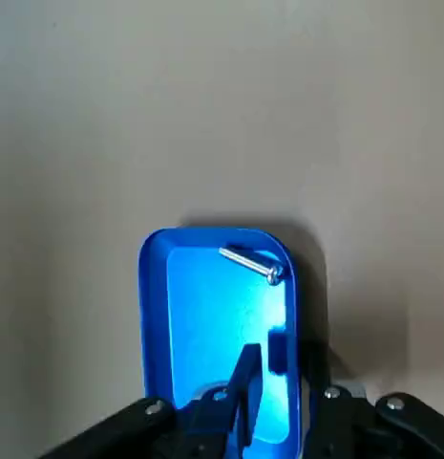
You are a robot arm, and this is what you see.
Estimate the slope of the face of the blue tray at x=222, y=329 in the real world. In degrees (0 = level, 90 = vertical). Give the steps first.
Normal (right, down, forward): (-0.59, 0.06, -0.80)
Up: (-0.63, 0.06, -0.78)
Result: 3 deg
